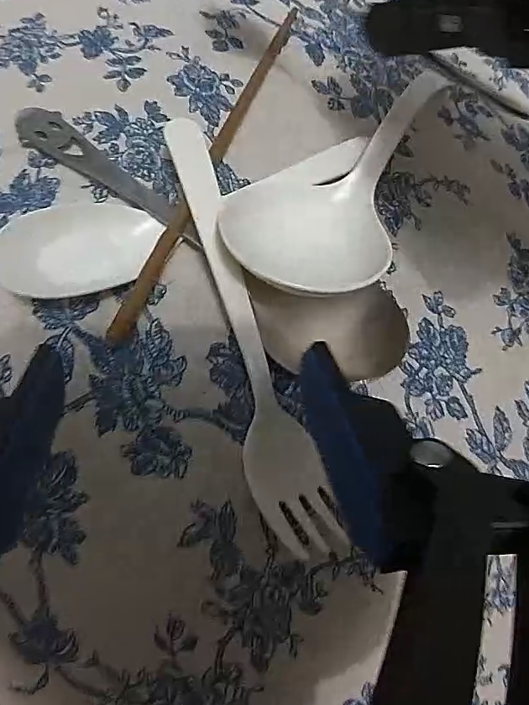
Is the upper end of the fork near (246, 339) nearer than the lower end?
no
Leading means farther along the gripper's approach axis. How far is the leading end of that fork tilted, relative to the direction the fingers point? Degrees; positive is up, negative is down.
46
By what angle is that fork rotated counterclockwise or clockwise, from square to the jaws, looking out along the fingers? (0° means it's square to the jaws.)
19 deg counterclockwise
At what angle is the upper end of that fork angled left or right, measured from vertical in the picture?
17 deg left
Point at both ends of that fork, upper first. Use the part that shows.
(177, 119) and (310, 559)
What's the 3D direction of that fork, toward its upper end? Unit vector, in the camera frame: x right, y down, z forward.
(-0.29, -0.93, 0.20)
